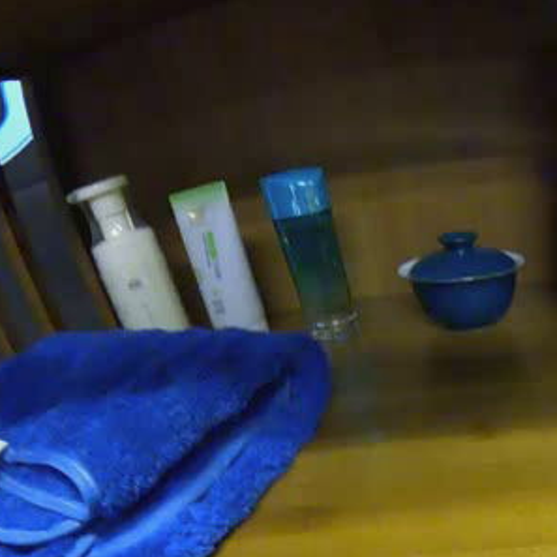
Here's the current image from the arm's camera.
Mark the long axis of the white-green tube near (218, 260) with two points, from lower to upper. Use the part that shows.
(243, 336) and (196, 186)
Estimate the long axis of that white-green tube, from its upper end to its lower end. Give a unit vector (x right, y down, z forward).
(0.26, 0.96, 0.10)
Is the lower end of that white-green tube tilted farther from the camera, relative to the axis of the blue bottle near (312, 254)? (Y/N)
N
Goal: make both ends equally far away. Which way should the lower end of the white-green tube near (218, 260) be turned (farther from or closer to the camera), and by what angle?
Turn it closer to the camera by 2°
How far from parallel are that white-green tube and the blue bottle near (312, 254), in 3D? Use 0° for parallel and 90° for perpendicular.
10°
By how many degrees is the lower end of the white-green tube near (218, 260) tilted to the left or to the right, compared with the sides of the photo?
Right by 18°
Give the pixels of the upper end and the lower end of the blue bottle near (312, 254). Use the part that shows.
(288, 168) and (338, 343)
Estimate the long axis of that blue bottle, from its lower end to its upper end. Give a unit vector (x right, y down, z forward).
(-0.27, -0.92, -0.27)
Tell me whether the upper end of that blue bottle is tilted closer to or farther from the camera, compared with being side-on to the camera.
Closer
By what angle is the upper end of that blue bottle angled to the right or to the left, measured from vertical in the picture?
Left by 16°
